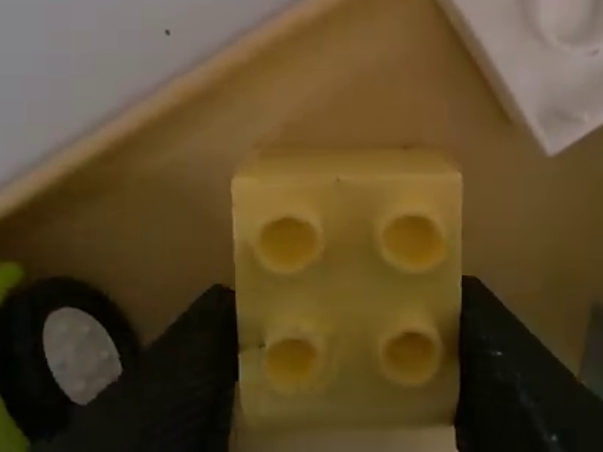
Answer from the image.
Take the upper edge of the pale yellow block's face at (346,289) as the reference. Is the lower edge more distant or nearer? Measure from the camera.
more distant
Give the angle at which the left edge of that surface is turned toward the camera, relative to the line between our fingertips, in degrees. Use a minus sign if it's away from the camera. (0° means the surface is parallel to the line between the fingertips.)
1
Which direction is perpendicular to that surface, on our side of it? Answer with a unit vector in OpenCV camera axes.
(-0.05, 0.27, -0.96)
